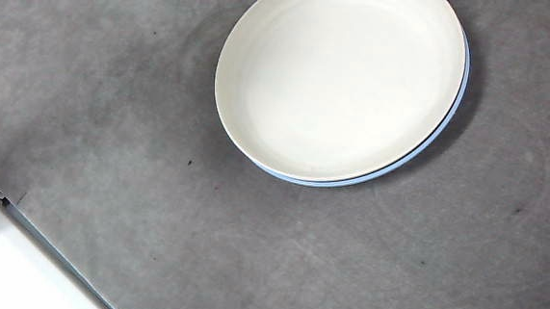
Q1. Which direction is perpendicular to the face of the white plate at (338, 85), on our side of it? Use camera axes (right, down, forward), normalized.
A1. [-0.31, -0.46, -0.83]

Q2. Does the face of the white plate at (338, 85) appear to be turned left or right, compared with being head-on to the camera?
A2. left

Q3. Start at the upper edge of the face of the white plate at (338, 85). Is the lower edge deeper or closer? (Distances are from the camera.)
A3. closer

